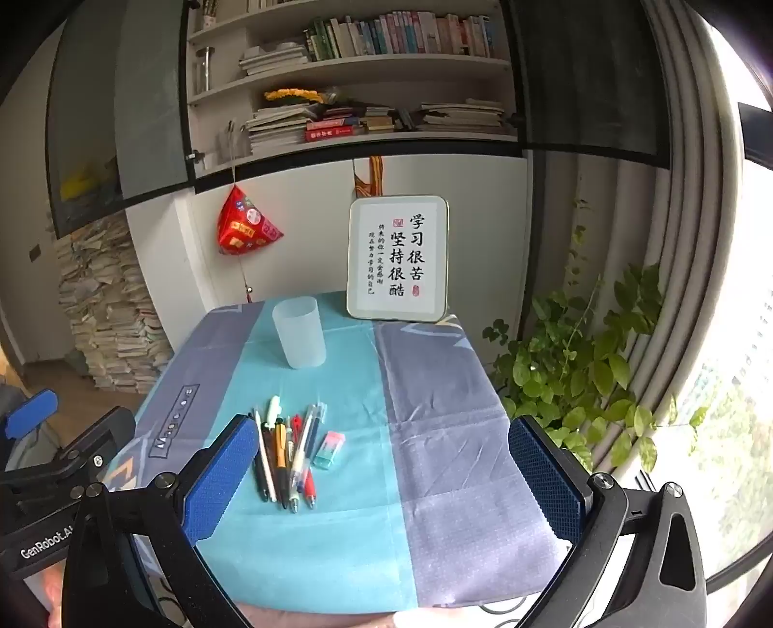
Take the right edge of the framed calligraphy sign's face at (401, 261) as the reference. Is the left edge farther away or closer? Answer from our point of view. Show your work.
Normal (right, down, forward): (-0.24, 0.08, -0.97)
Result: farther away
